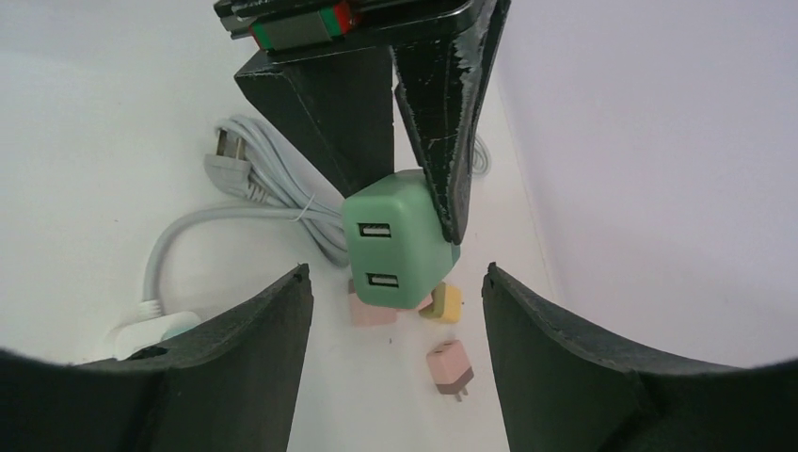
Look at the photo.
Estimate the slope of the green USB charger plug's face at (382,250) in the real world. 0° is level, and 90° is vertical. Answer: 78 degrees
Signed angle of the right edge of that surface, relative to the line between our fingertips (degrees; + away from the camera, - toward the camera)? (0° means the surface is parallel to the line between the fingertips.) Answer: -25
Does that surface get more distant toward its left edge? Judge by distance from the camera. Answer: yes
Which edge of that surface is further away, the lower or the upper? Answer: lower
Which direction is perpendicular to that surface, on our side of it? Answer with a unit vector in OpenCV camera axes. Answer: (-0.42, 0.36, -0.83)
